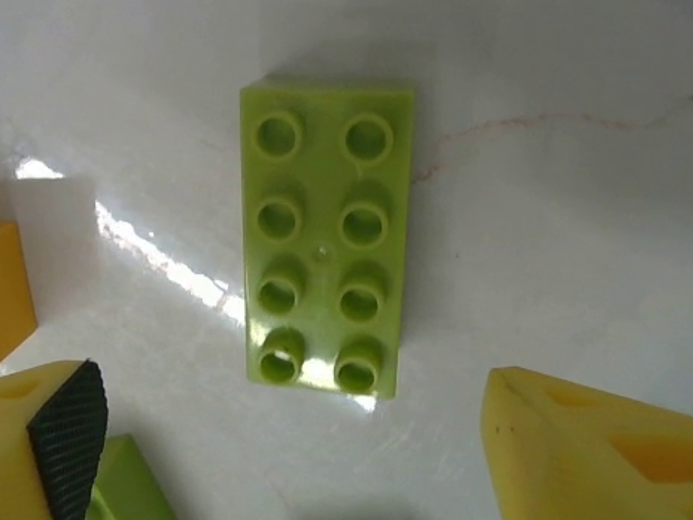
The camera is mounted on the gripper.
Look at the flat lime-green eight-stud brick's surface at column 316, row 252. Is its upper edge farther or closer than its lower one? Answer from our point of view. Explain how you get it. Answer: Normal (right, down, forward): (-0.09, 0.40, -0.91)
Result: Closer
